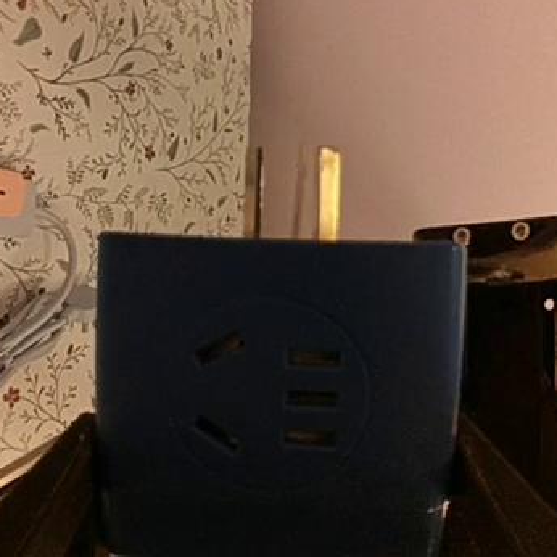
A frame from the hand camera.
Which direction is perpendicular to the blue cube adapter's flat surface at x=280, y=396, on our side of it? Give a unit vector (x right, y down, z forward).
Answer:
(-0.11, 0.04, -0.99)
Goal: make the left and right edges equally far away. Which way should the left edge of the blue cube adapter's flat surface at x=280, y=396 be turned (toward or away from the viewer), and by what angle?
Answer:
turn it toward the viewer by 6°
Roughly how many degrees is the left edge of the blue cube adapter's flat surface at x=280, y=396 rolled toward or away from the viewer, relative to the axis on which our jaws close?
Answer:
away by 7°
